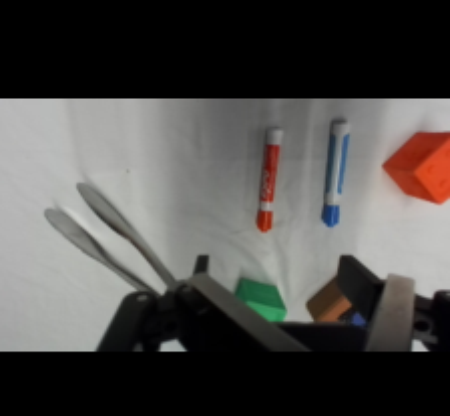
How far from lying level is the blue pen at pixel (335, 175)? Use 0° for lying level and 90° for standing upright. 1°
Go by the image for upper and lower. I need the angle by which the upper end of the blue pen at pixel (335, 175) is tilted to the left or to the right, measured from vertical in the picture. 7° right
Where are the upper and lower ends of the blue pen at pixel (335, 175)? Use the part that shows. (341, 119) and (328, 226)
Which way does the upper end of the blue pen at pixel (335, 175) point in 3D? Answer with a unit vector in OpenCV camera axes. [-0.02, -0.97, -0.24]
